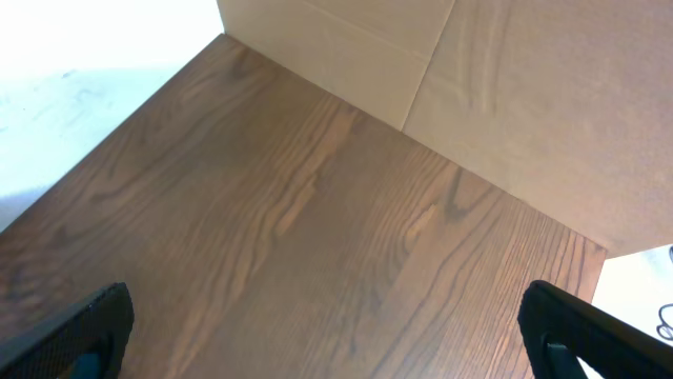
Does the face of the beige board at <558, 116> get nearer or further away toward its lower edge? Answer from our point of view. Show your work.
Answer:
Normal (right, down, forward): x=-0.54, y=0.77, z=-0.35
Result: further away
